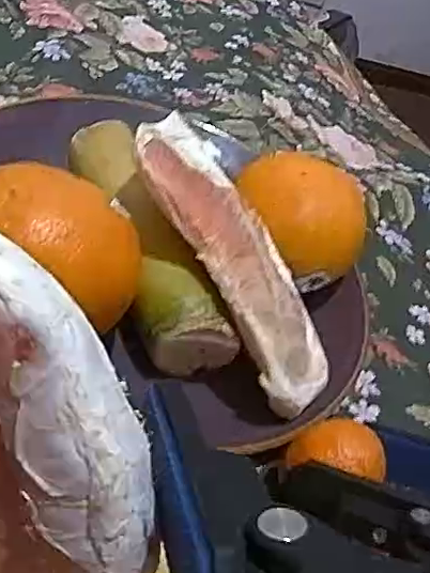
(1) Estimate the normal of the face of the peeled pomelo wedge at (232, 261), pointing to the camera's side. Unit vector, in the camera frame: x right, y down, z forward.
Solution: (0.65, -0.41, -0.64)
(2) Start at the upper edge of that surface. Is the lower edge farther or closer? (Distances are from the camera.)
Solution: Closer
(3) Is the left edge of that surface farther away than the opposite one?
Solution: No
